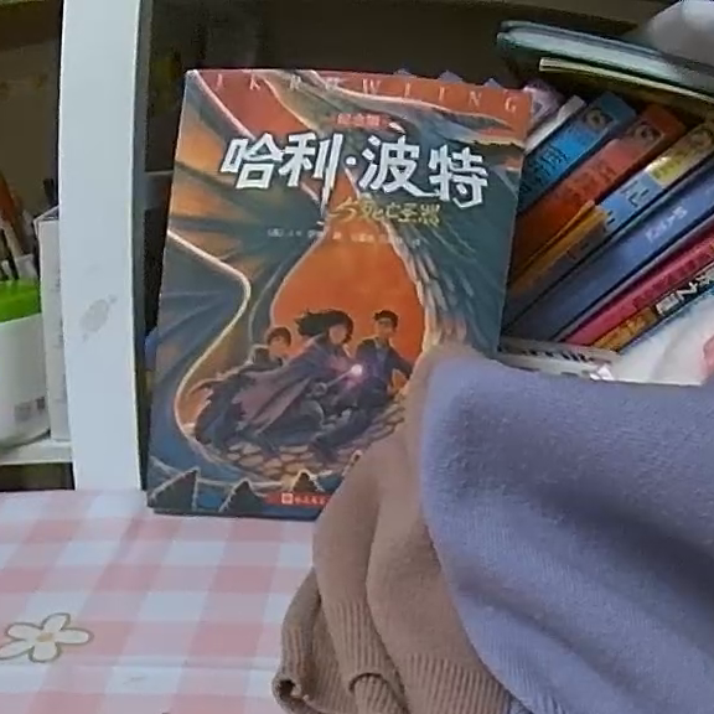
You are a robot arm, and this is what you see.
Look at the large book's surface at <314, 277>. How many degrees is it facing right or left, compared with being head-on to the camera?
16 deg left
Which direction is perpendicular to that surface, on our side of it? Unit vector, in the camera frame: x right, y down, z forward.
[-0.23, -0.01, -0.97]
